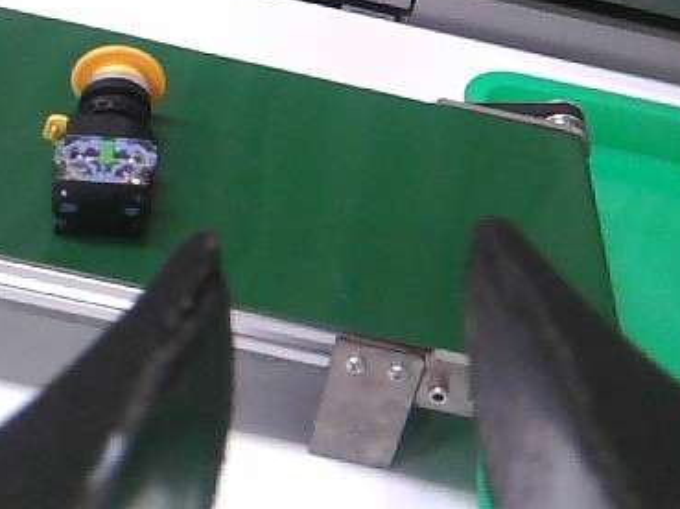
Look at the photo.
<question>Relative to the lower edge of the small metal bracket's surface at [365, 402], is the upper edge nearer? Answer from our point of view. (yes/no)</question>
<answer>Yes.</answer>
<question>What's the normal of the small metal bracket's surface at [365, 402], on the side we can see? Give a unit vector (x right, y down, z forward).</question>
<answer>x=-0.12, y=0.71, z=-0.69</answer>
